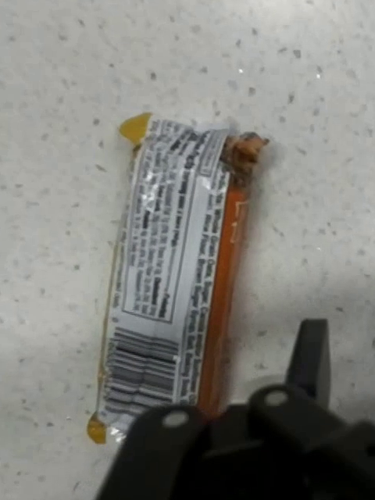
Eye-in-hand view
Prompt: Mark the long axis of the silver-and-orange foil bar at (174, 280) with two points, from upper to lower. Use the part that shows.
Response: (200, 121) and (148, 445)

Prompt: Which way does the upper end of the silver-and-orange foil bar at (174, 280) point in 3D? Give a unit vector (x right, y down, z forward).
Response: x=0.15, y=-0.96, z=-0.25

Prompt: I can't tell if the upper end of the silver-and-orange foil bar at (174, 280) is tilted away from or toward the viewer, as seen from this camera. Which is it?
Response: Toward the viewer

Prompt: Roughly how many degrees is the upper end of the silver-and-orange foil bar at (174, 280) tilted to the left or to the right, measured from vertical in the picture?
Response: 9 deg to the right

